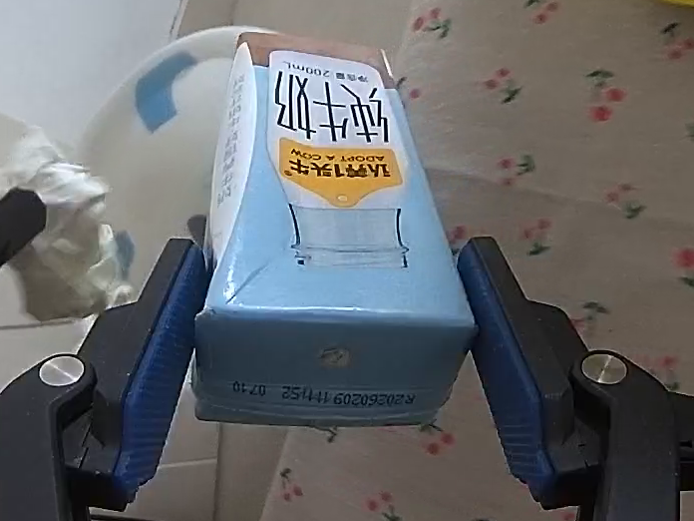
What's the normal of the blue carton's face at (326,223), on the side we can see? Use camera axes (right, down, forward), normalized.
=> x=0.14, y=-0.71, z=-0.69
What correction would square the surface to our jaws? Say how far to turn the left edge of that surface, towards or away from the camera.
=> Turn it away from the camera by 7°
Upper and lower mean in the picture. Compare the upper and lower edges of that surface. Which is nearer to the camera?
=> The lower edge
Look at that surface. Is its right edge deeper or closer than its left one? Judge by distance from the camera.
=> Deeper
